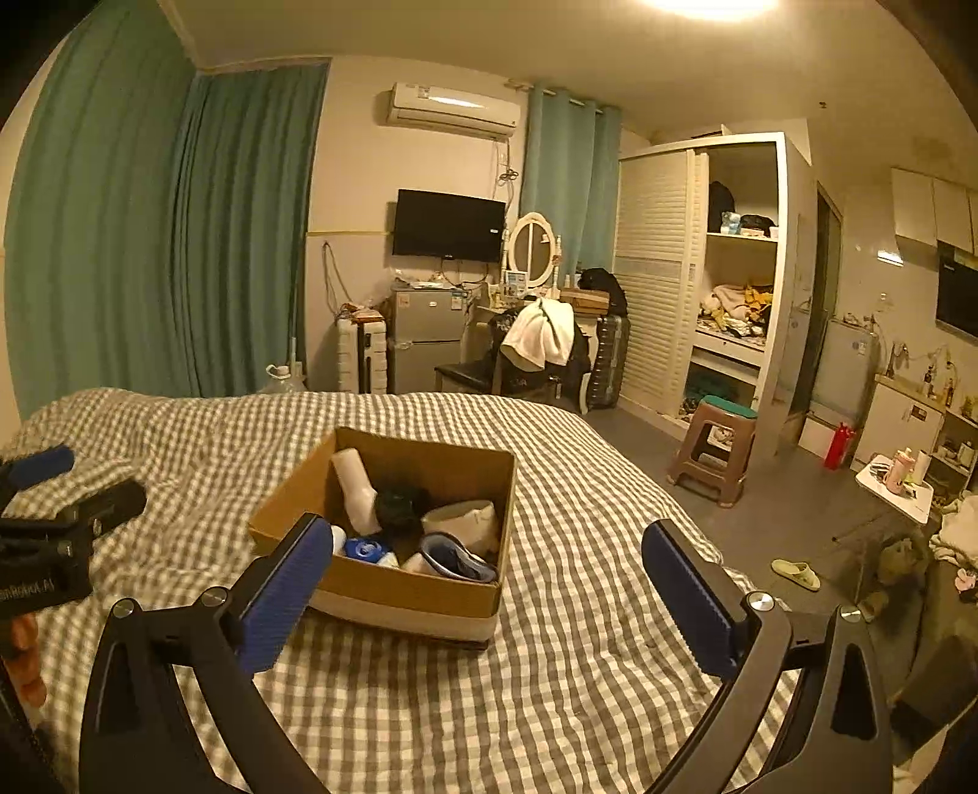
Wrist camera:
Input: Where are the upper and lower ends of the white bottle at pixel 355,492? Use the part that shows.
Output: 345,449 and 367,535
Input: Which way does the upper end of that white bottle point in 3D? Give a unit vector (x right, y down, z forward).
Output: x=-0.32, y=-0.90, z=0.31
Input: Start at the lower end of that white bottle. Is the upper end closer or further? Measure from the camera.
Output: Further
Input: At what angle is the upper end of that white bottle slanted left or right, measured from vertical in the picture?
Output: Left by 14°
